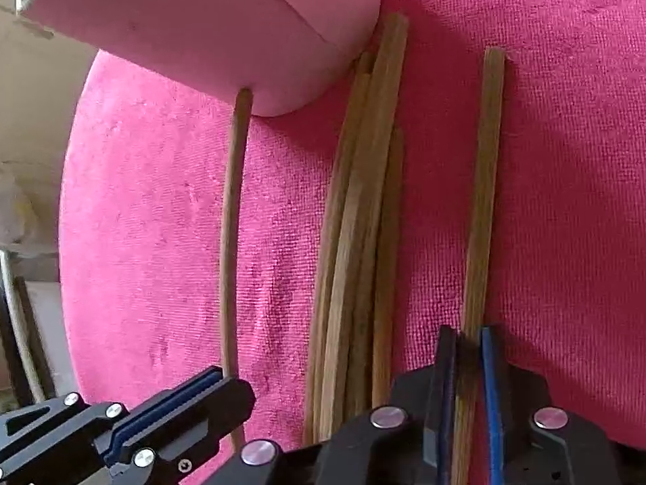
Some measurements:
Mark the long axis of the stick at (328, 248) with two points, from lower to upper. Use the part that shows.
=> (310, 445) and (368, 52)
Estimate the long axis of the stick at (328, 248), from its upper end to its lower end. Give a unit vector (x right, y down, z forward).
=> [-0.15, 0.99, 0.05]
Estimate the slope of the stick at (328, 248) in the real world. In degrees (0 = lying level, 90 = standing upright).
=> 2°.
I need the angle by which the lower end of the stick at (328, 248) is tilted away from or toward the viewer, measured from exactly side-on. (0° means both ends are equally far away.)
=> Away by 4°.
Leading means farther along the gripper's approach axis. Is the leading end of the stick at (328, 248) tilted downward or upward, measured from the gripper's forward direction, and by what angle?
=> Up by 73°.
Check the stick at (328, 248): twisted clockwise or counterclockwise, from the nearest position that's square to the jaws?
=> CW.
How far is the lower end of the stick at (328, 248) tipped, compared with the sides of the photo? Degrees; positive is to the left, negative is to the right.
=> 8
